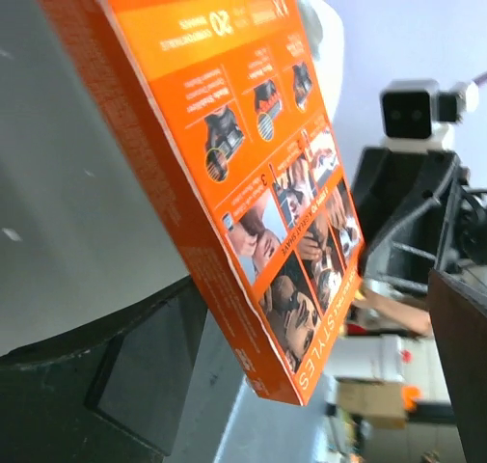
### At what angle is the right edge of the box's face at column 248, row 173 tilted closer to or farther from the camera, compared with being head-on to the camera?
54 deg farther

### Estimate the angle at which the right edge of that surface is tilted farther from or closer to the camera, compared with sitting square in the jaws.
64 deg farther

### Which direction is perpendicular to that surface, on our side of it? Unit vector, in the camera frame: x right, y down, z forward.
(0.79, -0.04, -0.61)

